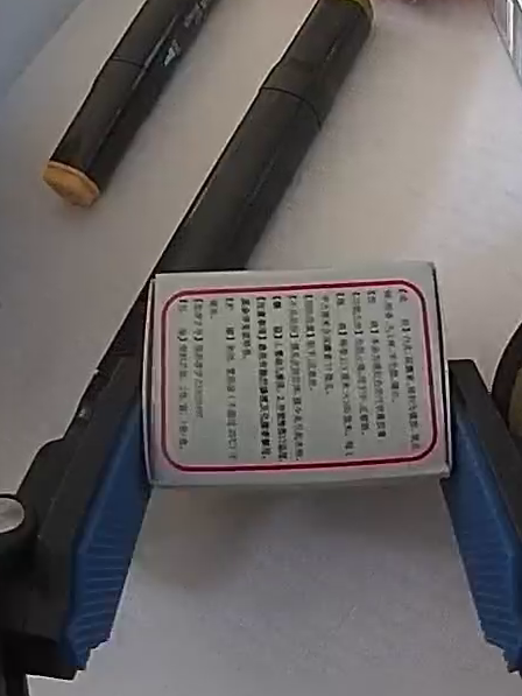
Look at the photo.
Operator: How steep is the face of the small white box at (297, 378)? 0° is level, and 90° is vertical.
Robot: 8°
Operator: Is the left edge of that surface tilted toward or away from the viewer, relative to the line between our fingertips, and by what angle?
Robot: Away by 7°
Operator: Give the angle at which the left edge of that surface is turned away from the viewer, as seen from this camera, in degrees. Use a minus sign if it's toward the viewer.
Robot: 7
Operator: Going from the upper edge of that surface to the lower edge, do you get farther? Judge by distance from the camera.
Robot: No
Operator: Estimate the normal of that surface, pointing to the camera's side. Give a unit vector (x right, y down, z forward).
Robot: [-0.16, -0.21, -0.97]
